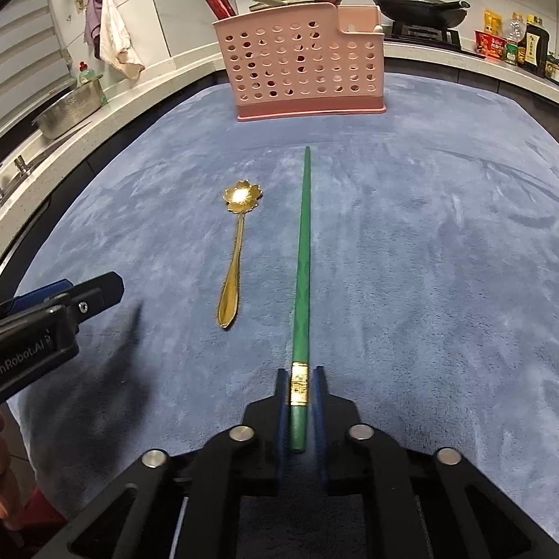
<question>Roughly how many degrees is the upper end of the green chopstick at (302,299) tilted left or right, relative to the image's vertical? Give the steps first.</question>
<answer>Ends: upper (307,146); lower (296,452)
Result: 2 deg right</answer>
